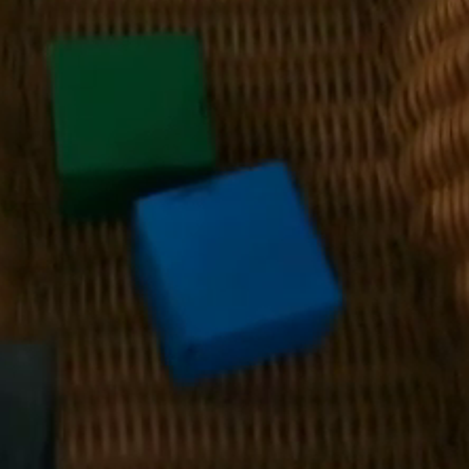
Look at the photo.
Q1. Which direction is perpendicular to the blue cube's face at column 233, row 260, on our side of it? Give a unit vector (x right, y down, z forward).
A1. (0.11, -0.33, -0.94)

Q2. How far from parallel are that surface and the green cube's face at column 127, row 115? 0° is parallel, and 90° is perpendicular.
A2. 1°.

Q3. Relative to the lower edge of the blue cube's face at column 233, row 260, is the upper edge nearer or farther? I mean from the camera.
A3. Farther.

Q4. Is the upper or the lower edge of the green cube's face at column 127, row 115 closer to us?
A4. The lower edge.

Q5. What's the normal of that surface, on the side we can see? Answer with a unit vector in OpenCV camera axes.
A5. (0.13, -0.33, -0.94)

